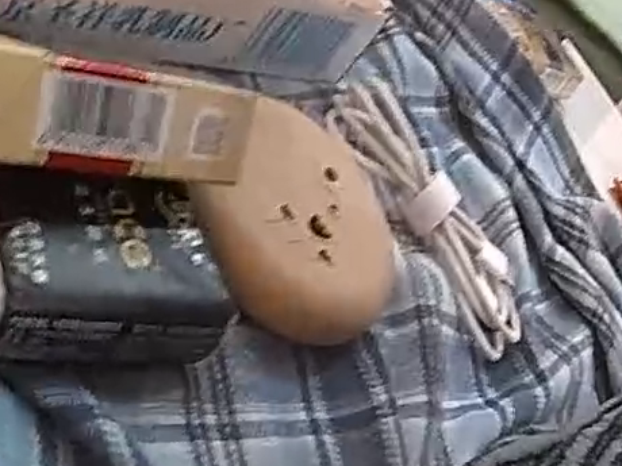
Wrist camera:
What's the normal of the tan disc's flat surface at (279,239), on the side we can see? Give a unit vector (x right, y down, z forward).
x=0.67, y=-0.53, z=-0.52
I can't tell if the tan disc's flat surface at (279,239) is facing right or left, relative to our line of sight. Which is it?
Right.
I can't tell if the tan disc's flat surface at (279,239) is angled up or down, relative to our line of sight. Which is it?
Up.
